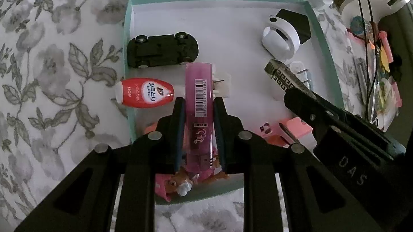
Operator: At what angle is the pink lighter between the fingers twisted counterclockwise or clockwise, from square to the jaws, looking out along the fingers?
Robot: Counterclockwise by 2°
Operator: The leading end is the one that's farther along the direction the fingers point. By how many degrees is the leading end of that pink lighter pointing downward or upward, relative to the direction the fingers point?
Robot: Upward by 57°
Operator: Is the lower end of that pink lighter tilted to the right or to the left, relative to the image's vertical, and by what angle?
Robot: To the right by 1°
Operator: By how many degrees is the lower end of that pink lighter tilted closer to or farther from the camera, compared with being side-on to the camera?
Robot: Farther from the camera by 3°
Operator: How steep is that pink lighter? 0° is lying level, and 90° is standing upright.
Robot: 2°
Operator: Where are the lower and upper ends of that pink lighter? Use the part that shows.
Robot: (200, 172) and (198, 62)
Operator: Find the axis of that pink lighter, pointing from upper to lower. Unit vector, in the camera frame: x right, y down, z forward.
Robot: (0.03, 1.00, 0.03)
